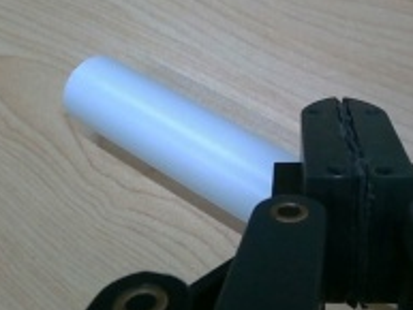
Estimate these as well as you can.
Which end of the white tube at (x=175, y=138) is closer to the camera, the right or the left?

the right end

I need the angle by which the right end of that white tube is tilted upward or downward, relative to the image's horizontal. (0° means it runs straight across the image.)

30° downward

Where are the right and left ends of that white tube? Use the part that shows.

(x=272, y=194) and (x=69, y=76)

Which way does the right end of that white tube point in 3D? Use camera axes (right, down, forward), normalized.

(0.76, 0.45, -0.46)

